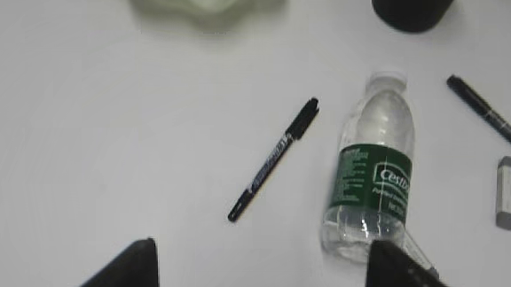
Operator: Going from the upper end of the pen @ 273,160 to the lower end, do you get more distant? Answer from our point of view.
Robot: no
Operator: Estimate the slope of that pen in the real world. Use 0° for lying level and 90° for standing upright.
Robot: 1 degree
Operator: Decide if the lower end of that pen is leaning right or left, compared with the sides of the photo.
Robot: left
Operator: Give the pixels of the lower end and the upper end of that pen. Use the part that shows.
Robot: 229,220 and 317,99
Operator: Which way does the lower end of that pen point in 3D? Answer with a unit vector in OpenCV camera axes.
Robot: (-0.56, 0.73, -0.40)
